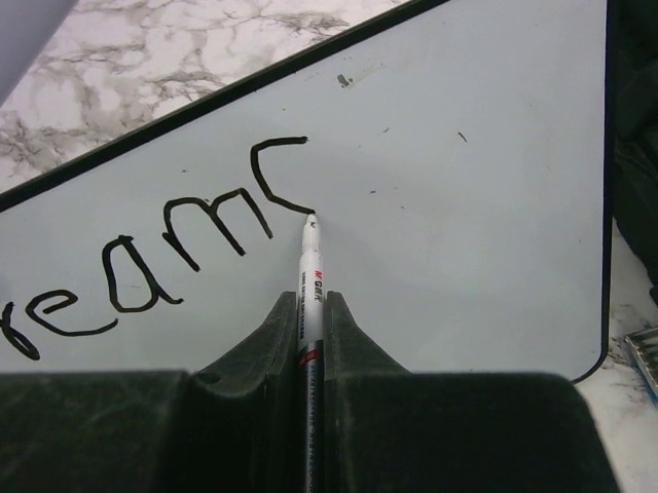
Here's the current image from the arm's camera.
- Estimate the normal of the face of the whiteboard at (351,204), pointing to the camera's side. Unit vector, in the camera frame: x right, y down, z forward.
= [0.20, 0.49, -0.85]
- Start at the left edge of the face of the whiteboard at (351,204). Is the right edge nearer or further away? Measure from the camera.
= Further away
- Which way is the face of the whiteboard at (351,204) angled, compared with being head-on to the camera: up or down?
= Down
